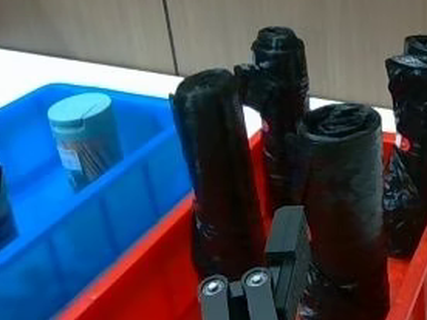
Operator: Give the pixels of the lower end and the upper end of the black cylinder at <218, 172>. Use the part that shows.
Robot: <238, 277> and <200, 71>
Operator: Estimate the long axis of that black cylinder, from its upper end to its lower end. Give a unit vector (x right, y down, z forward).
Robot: x=0.18, y=0.86, z=0.47
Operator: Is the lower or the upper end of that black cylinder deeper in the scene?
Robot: lower
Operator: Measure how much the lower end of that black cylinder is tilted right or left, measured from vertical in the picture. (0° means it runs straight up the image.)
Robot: right by 10°
